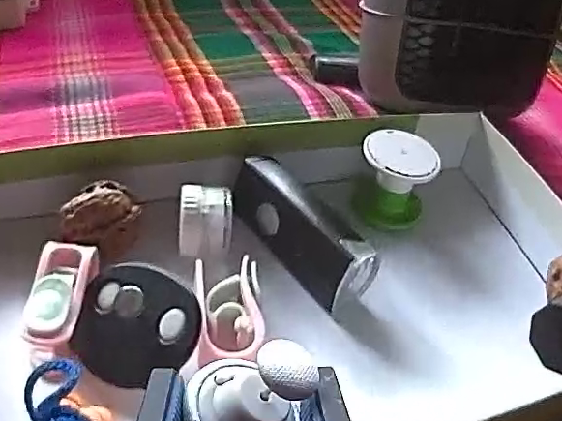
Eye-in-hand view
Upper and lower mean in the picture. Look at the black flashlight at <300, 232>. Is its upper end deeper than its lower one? yep
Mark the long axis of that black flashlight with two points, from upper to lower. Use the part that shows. <239, 164> and <361, 300>
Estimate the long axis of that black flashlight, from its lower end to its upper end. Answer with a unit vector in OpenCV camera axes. x=-0.58, y=-0.65, z=0.49
